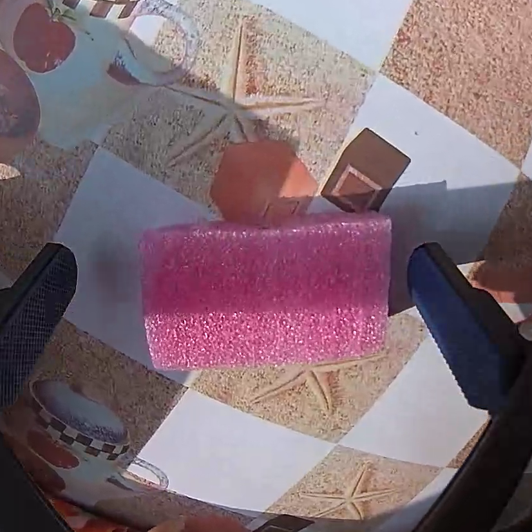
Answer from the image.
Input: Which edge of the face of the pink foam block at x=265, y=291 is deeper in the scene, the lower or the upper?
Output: The lower edge
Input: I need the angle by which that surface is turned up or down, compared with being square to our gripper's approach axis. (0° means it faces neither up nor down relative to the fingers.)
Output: 17 degrees up
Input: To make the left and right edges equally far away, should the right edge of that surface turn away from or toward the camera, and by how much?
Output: Turn it 1 degree toward the camera
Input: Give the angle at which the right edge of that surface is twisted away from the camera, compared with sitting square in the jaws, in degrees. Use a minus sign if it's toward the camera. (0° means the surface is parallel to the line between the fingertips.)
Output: -3
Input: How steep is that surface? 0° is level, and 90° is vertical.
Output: 3 degrees
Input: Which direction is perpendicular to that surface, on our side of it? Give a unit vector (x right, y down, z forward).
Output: [0.02, 0.30, -0.96]
